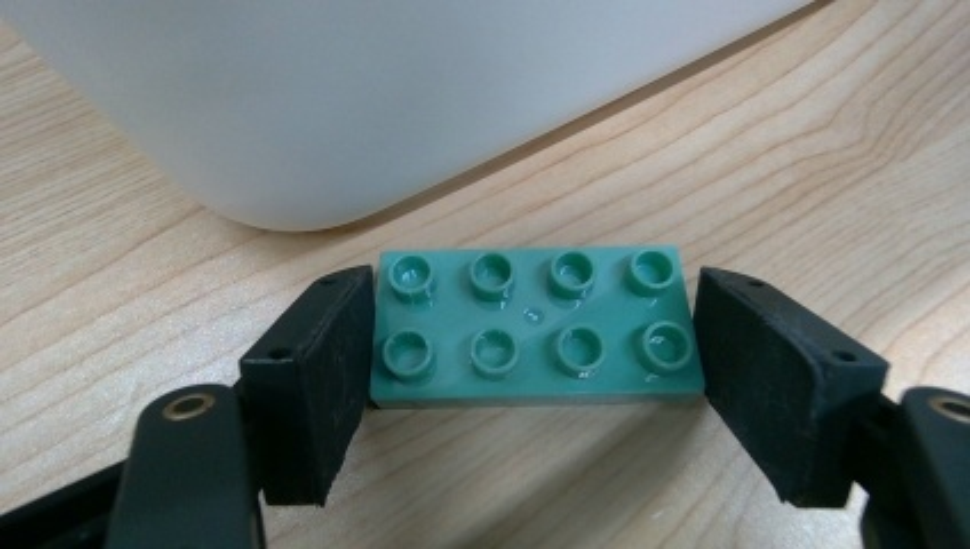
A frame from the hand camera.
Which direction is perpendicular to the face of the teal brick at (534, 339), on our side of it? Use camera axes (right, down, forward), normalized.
x=-0.01, y=-0.43, z=-0.91
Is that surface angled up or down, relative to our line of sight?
Up.
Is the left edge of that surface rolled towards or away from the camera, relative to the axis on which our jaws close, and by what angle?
0°.
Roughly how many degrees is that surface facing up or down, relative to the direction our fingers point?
43° up.
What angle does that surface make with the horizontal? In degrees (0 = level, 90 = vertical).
1°.
